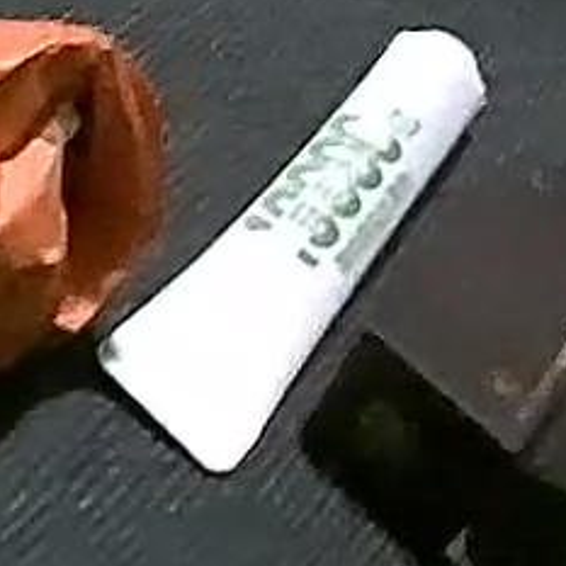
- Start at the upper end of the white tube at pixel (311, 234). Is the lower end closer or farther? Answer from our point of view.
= Closer
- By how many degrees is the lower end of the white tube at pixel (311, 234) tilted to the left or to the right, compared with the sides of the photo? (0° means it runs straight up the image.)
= To the left by 38°
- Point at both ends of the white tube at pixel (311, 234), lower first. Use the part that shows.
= (154, 421) and (457, 39)
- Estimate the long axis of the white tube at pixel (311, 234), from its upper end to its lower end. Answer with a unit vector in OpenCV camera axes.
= (-0.48, 0.56, -0.68)
